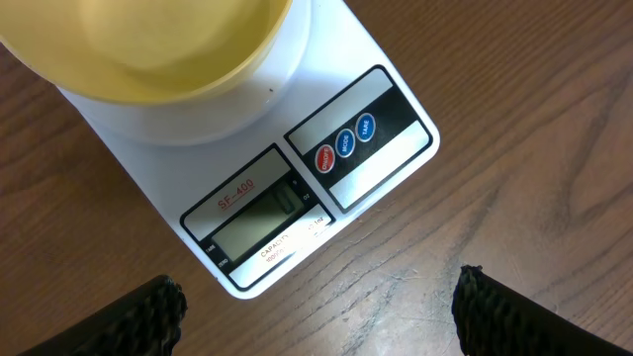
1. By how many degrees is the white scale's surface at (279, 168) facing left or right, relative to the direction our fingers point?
7 degrees right.
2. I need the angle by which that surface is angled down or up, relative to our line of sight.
2 degrees down.
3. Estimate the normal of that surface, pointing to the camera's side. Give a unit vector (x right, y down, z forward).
x=0.09, y=0.06, z=-0.99
